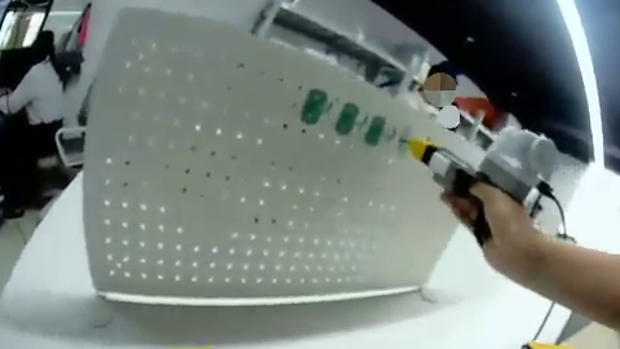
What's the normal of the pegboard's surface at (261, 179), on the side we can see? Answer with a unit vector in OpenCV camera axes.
x=0.38, y=0.35, z=-0.86
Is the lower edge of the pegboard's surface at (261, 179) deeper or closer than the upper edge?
deeper
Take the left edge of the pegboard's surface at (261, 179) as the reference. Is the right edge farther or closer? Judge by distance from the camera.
farther
